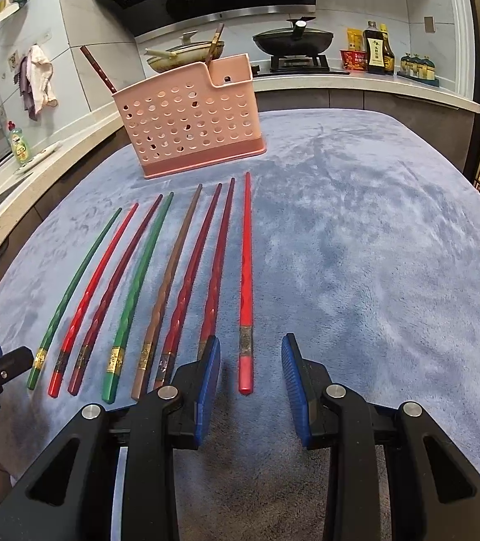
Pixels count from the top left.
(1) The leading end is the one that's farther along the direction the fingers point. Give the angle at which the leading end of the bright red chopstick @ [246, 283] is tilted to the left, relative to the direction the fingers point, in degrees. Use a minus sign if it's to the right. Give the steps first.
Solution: Ends: upper [247, 172]; lower [245, 394]
Axis, lower to upper (right, down, forward): [0.02, -0.74, 0.68]
Fingers: [0.04, -0.22, 0.97]
Result: 0
